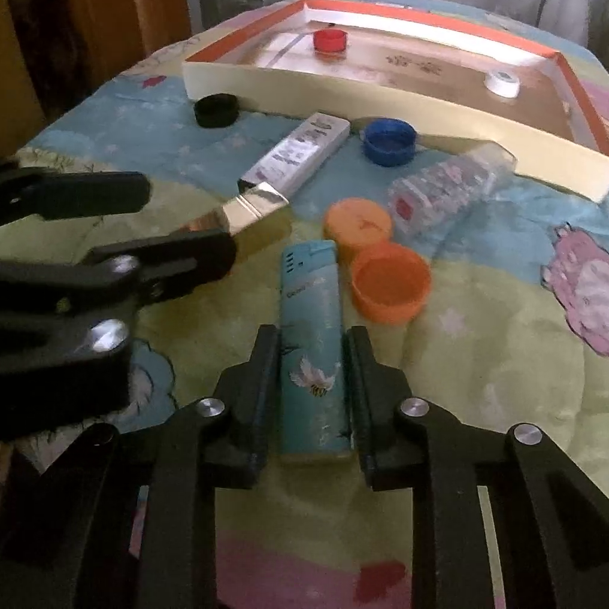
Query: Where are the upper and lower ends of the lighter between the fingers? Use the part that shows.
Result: (306, 240) and (316, 461)
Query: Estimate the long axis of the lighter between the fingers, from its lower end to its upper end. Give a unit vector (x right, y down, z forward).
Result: [-0.03, -0.85, 0.52]
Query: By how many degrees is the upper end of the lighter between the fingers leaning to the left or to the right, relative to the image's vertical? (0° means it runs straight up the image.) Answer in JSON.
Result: {"direction": "left", "degrees": 3}
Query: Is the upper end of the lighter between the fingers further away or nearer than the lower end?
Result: Further away
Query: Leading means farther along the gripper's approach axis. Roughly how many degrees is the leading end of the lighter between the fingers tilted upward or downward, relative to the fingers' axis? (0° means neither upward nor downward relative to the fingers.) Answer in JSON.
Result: {"direction": "up", "degrees": 34}
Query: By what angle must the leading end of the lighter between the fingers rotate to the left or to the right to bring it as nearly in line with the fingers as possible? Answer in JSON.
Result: {"turn": "right", "degrees": 3}
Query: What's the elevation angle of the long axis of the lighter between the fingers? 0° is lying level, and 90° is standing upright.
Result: 0°
